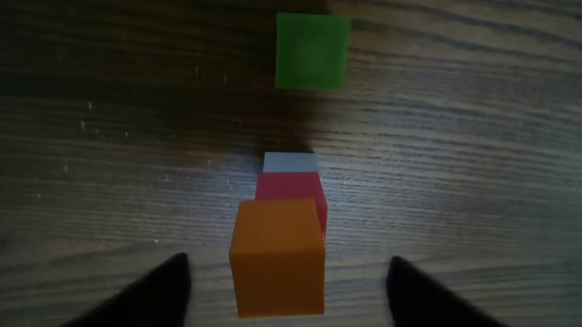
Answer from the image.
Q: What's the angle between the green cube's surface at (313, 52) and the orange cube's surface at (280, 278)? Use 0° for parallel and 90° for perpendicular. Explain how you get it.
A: Normal (right, down, forward): [0.05, 0.40, -0.92]
Other normal: [0.06, 0.33, -0.94]
Result: 4 degrees
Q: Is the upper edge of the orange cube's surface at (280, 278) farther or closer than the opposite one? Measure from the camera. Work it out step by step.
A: Normal (right, down, forward): [0.06, 0.33, -0.94]
Result: Closer
